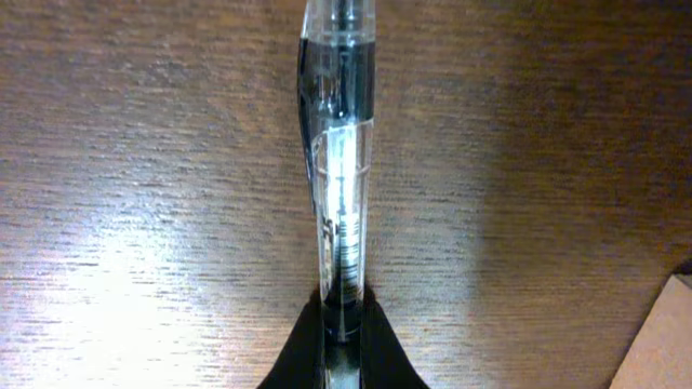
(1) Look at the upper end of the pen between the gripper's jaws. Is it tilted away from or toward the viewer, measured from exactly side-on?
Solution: toward
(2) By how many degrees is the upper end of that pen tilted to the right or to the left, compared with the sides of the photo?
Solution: 1 degree left
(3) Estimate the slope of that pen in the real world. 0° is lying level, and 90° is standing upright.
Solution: 7 degrees
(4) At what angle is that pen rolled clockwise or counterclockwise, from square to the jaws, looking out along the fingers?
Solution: 1 degree CCW
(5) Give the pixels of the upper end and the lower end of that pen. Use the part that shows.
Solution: (338, 0) and (341, 342)
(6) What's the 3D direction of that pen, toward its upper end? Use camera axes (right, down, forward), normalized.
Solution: x=0.00, y=-0.93, z=-0.36
